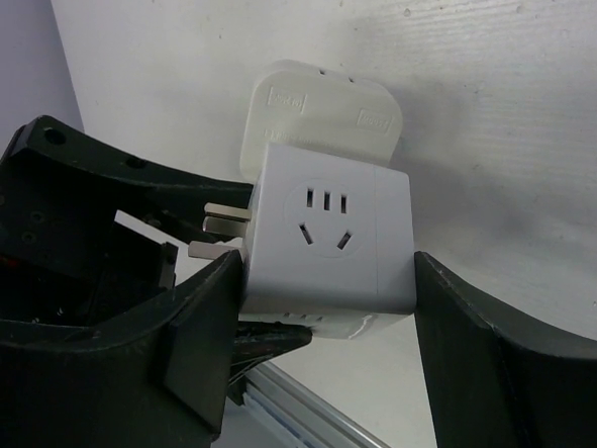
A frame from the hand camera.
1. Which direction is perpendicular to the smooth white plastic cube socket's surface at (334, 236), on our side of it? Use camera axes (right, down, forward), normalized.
[0.21, -0.44, -0.87]
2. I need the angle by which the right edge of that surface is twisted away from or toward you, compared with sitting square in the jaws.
away by 17°
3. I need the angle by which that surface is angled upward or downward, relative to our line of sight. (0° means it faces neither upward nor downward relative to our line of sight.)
up by 26°
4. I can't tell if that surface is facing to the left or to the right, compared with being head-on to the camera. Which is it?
right
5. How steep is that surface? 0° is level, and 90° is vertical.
76°
